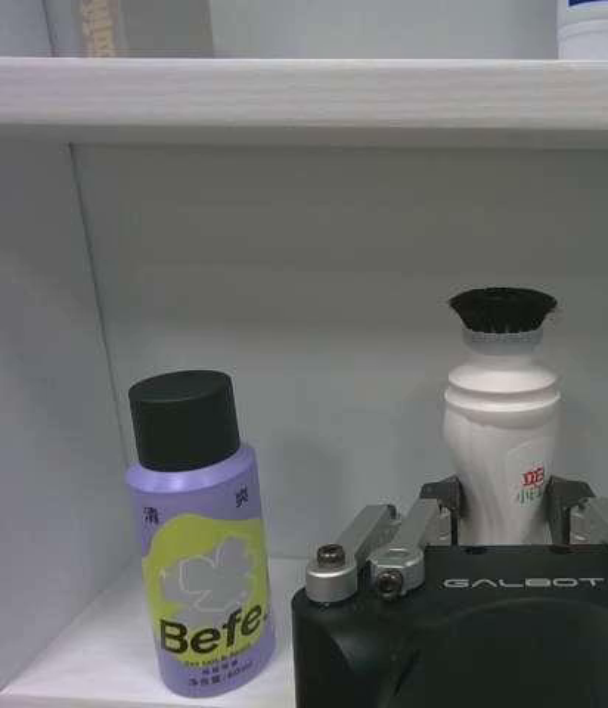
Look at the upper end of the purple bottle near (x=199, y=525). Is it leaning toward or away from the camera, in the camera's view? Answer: Toward the camera.
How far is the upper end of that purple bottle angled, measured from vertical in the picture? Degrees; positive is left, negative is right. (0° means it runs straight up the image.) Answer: 5
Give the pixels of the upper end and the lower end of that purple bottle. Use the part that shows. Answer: (x=187, y=371) and (x=213, y=695)
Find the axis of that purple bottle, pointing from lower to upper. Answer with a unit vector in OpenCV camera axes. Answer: [-0.04, -0.99, -0.13]
